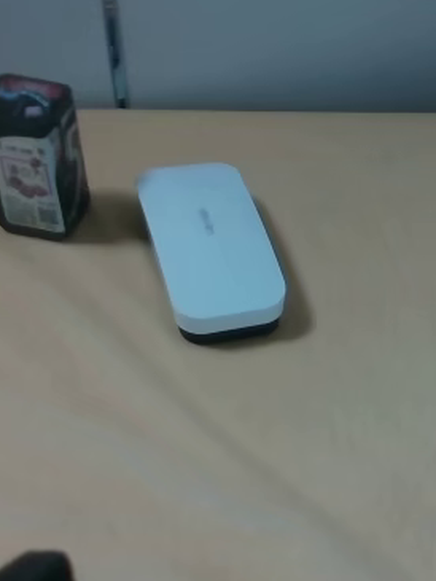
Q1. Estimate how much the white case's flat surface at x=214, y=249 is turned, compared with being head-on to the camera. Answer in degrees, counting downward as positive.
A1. -48

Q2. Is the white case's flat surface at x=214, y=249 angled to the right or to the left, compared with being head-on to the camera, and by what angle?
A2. 2 degrees to the left

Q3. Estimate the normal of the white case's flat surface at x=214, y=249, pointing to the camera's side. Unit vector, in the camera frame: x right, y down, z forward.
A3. x=-0.02, y=-0.71, z=-0.70

